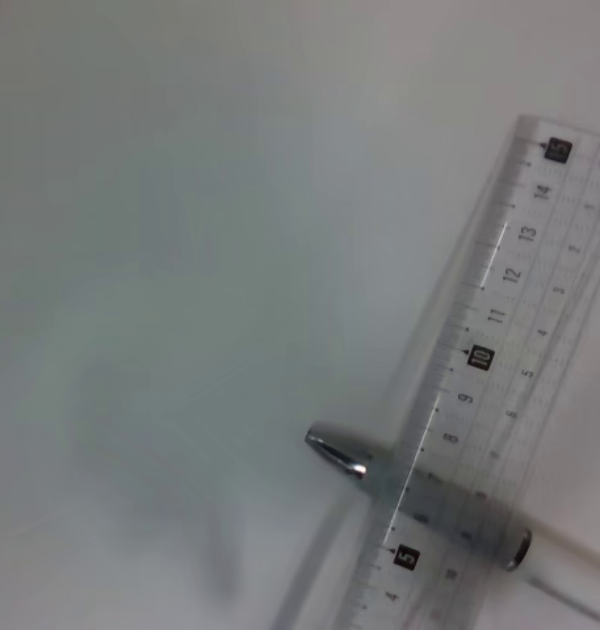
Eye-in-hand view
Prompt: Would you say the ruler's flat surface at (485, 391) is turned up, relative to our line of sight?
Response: nope

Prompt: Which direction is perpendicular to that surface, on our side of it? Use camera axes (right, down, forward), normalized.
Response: x=-0.11, y=0.10, z=-0.99

